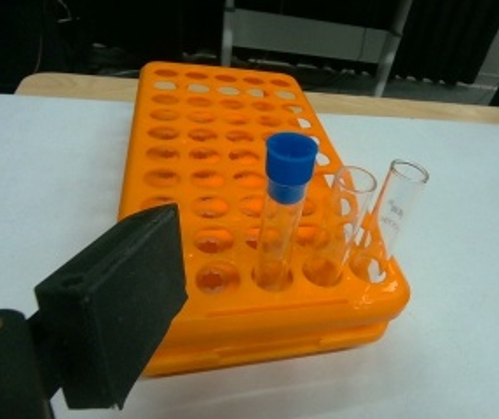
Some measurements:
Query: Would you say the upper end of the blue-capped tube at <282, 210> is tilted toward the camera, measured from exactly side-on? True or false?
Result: True.
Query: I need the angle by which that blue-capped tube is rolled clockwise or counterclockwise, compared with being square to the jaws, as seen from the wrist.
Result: Clockwise by 12°.
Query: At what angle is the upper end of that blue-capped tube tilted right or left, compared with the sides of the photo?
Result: Right by 10°.
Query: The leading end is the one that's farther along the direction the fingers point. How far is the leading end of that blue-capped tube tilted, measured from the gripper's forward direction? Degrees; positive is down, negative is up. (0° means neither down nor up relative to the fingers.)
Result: 65
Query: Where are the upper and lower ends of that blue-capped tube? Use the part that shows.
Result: <296, 133> and <268, 289>
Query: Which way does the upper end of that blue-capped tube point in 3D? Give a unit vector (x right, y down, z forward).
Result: (0.07, -0.72, -0.69)
